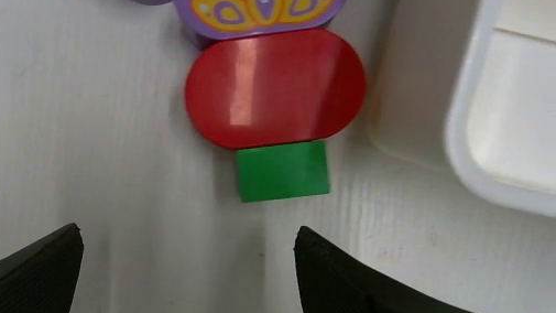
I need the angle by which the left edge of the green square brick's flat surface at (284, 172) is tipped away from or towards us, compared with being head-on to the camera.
6 degrees towards
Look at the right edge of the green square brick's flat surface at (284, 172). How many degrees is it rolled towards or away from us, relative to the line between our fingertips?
4 degrees towards
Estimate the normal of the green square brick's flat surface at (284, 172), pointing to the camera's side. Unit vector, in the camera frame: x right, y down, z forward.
x=0.10, y=-0.01, z=-1.00
